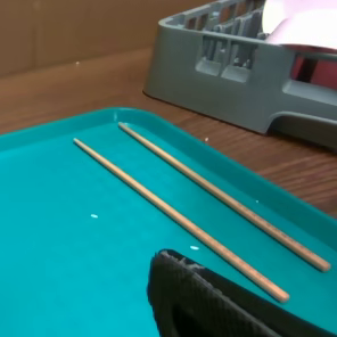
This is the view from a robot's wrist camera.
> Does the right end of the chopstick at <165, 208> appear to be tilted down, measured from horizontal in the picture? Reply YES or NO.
YES
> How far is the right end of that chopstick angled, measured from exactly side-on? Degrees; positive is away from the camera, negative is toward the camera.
-29
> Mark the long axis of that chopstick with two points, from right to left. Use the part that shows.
<287, 299> and <74, 139>
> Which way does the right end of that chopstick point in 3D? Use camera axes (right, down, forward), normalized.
[0.71, 0.50, -0.50]
